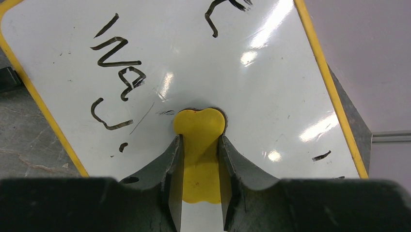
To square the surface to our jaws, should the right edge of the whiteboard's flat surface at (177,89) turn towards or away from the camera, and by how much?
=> turn it away from the camera by 3°
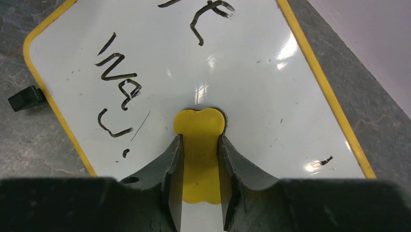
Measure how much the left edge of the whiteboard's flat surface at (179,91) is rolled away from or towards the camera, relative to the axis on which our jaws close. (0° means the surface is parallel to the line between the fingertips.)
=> away from the camera by 12°
